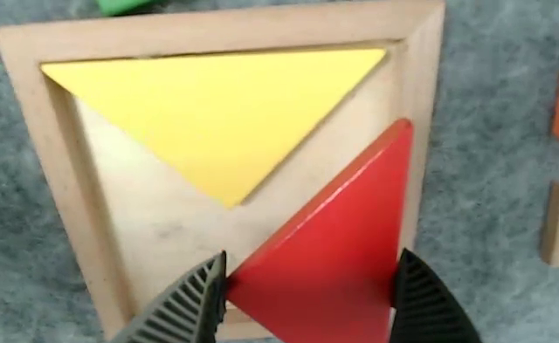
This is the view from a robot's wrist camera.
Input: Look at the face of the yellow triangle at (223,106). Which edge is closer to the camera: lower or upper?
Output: Upper.
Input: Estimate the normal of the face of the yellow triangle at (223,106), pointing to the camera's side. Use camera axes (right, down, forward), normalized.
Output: x=0.07, y=0.37, z=-0.93
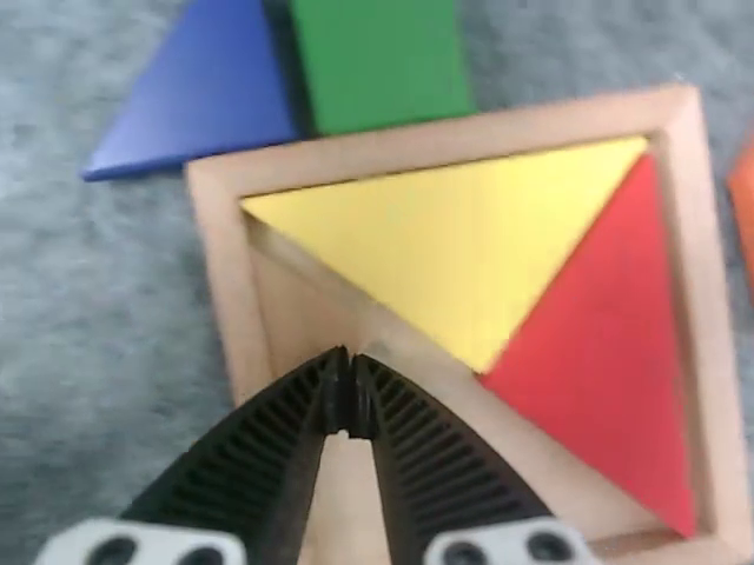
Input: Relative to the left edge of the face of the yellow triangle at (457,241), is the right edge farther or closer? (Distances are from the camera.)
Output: Farther.
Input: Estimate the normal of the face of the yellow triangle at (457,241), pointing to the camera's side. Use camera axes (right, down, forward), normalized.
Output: x=0.09, y=0.02, z=-1.00
